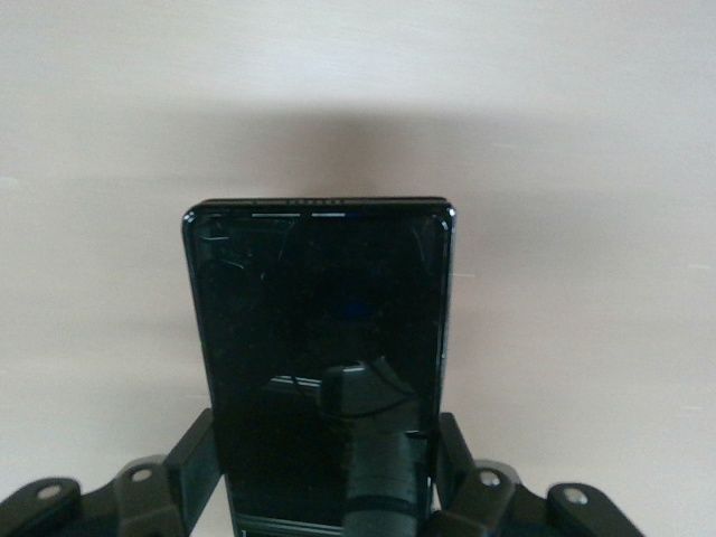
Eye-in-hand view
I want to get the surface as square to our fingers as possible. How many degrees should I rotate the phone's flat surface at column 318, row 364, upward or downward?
turn it up by 13°

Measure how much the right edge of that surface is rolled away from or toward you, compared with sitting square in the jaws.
toward by 3°

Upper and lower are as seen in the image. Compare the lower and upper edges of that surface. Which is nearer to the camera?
upper

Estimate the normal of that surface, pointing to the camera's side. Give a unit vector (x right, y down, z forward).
(-0.05, 0.33, -0.94)

